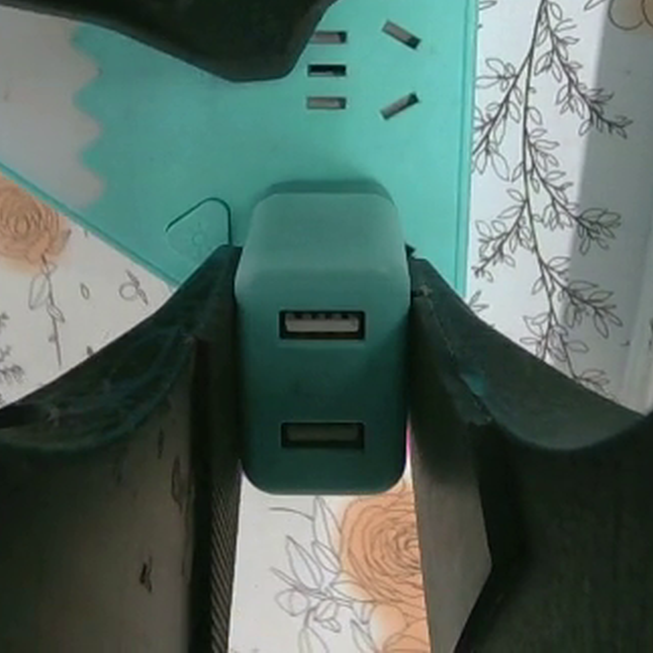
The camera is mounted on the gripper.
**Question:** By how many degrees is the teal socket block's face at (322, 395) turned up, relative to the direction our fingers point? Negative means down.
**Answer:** 37

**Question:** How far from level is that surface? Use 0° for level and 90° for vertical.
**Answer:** 11 degrees

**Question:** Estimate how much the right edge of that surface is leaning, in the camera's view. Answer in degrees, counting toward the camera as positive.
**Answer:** 2

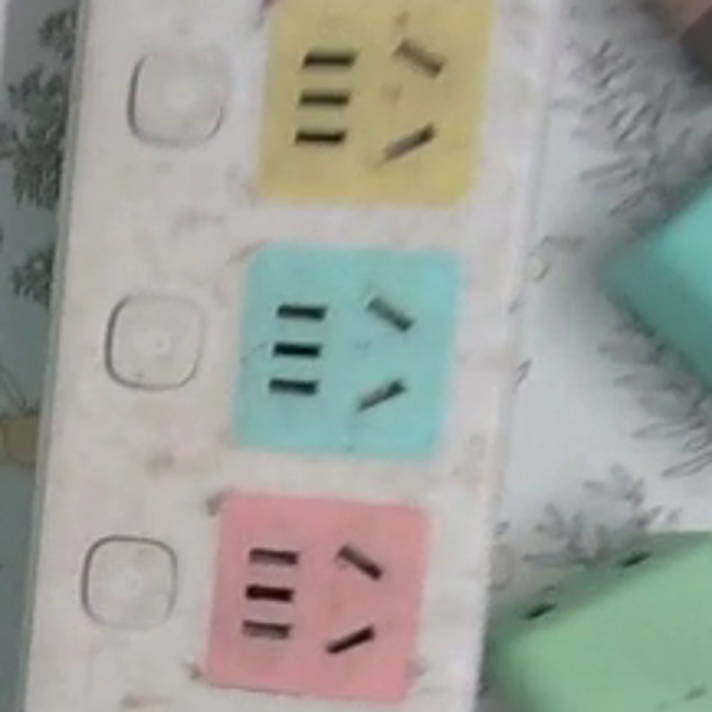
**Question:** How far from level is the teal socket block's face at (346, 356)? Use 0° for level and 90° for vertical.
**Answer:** 1 degree

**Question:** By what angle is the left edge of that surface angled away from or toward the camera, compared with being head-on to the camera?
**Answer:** toward by 10 degrees

